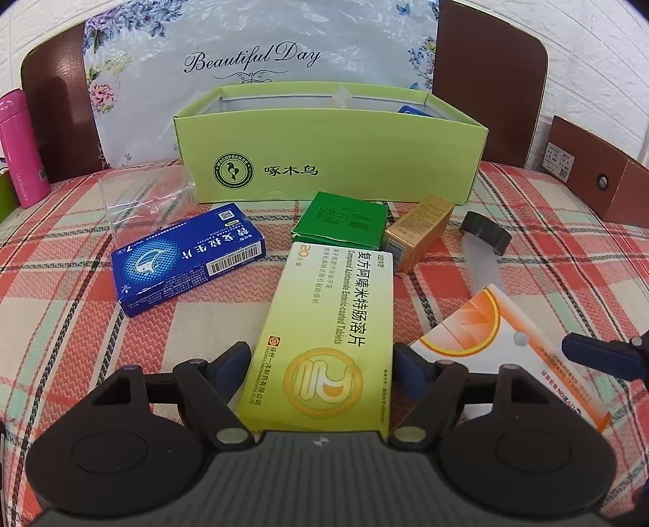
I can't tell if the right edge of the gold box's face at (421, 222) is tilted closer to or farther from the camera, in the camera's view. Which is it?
farther
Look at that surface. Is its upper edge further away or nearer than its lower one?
further away
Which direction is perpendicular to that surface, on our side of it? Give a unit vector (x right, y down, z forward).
(0.10, -0.68, -0.73)
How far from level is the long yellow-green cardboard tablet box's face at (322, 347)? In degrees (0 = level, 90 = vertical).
3°
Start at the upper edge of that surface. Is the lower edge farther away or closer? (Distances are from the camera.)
closer
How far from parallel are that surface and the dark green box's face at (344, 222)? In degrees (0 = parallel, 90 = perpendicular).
3°
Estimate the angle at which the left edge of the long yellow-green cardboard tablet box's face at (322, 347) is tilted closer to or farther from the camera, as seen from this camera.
0°
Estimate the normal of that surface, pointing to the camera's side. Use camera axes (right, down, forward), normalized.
(0.00, -0.70, -0.72)
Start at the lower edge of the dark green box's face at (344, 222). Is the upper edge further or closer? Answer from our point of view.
further
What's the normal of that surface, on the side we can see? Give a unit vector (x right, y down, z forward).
(0.05, -0.72, -0.70)
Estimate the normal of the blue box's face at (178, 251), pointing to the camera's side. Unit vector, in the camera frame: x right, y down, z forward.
(0.07, -0.70, -0.71)
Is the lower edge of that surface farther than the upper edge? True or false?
false
